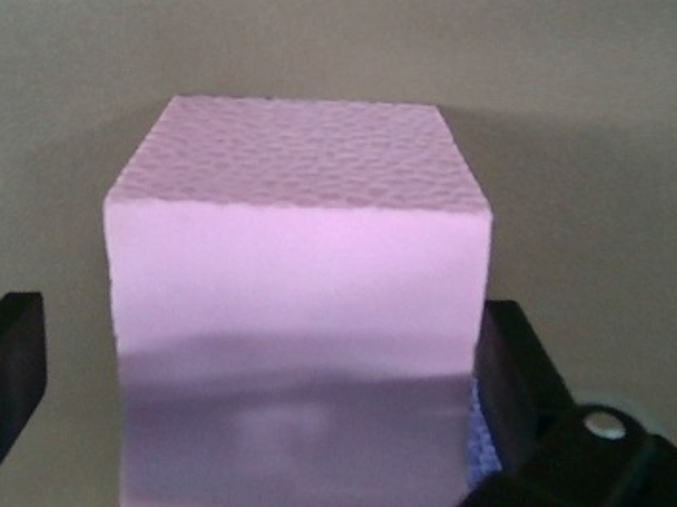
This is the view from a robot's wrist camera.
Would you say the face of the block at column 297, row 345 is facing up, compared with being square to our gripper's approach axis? No
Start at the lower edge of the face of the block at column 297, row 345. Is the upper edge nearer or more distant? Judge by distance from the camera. Nearer
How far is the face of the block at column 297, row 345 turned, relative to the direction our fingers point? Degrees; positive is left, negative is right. 0
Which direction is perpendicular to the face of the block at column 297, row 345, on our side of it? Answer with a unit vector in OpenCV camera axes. (0.03, 0.48, -0.88)
